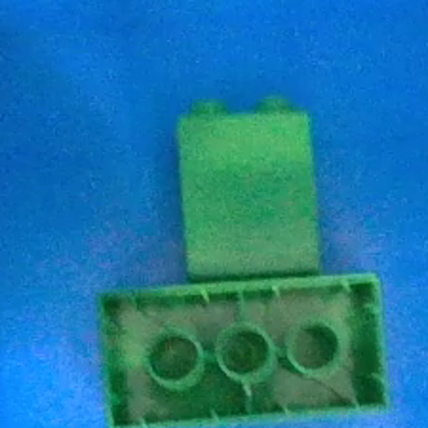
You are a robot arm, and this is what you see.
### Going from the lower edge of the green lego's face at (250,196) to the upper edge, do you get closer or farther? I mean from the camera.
farther

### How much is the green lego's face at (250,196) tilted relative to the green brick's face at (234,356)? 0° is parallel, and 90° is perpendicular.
3°

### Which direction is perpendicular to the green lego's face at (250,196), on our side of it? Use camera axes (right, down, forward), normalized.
[0.01, -0.24, -0.97]

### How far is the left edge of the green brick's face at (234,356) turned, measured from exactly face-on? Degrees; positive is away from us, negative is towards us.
-4

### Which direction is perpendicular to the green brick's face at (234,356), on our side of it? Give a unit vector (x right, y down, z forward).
[0.05, -0.22, -0.97]

